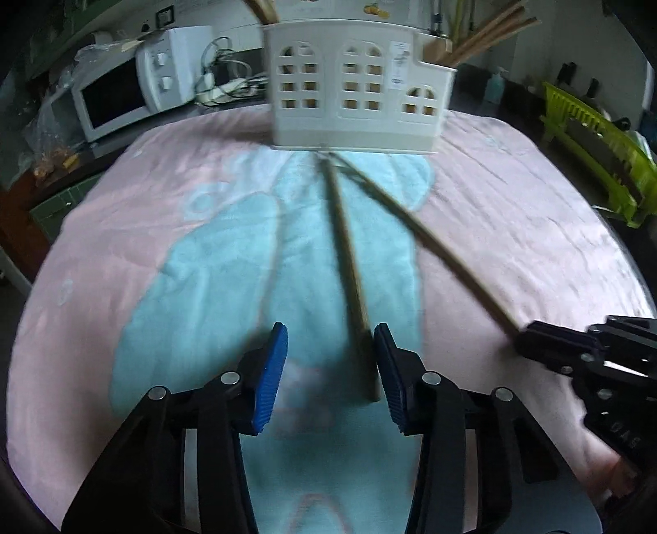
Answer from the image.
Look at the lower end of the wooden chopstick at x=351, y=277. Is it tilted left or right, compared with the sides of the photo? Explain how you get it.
Ends: lower x=374, y=401; upper x=324, y=154
Result: Right
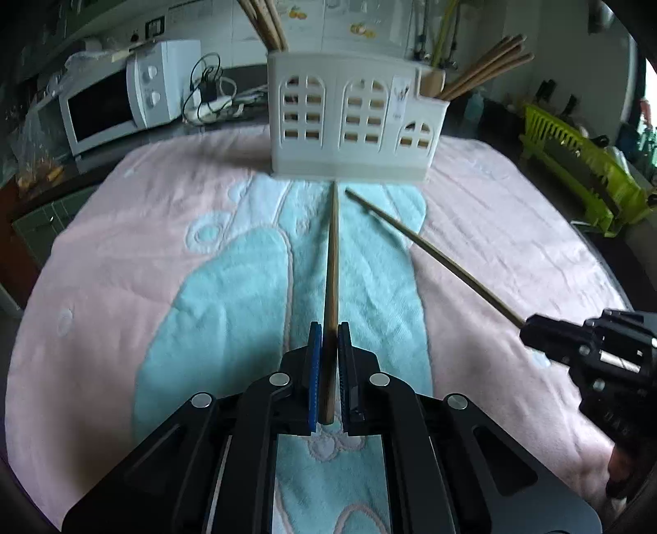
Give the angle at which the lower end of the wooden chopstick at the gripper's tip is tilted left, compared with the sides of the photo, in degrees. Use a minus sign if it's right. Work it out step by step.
Ends: lower x=326, y=424; upper x=335, y=182
Result: 2
